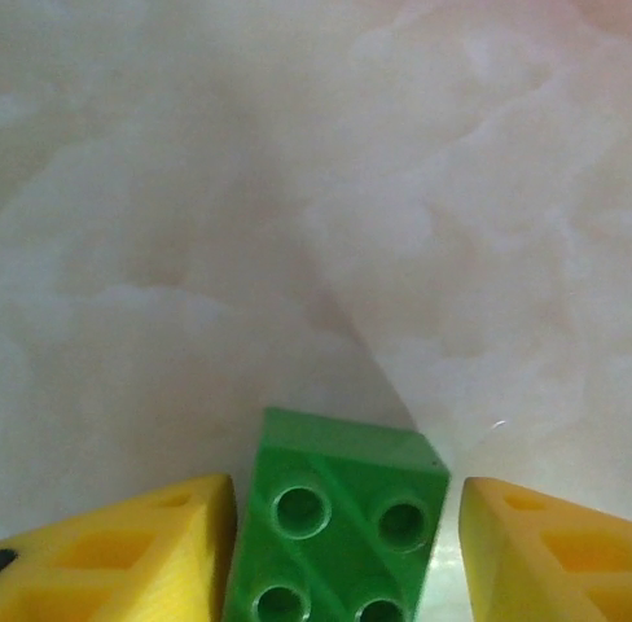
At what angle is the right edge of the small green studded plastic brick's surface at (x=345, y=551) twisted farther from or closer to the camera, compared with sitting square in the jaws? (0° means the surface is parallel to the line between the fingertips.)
3 degrees farther

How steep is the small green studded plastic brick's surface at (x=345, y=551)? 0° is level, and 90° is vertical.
4 degrees

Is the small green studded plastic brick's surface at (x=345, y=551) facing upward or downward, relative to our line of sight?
down

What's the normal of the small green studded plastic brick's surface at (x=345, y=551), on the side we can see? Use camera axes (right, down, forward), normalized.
(-0.01, 0.07, -1.00)

